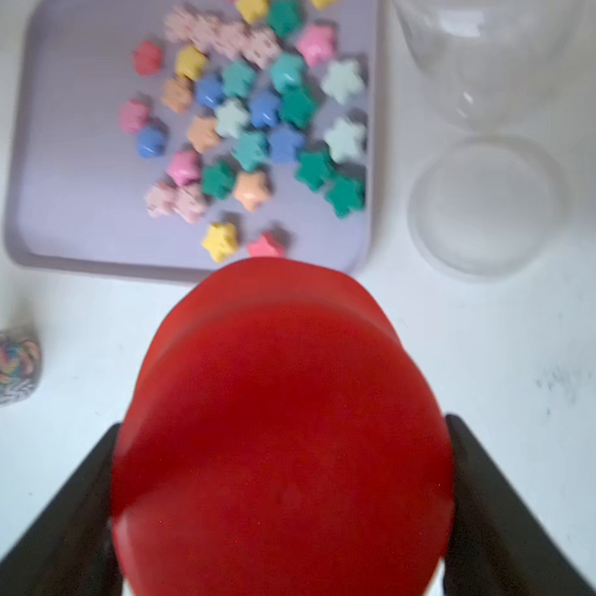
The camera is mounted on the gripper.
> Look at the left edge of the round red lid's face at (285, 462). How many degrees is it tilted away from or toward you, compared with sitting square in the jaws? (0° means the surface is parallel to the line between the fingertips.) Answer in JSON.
{"direction": "toward", "degrees": 5}
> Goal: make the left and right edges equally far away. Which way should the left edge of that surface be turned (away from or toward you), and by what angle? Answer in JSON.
{"turn": "away", "degrees": 7}
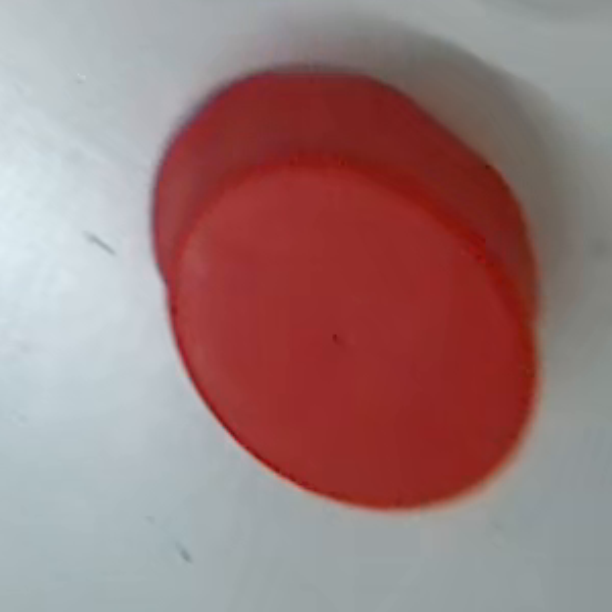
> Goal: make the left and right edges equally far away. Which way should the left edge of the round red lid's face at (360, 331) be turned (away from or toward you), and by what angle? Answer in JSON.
{"turn": "away", "degrees": 7}
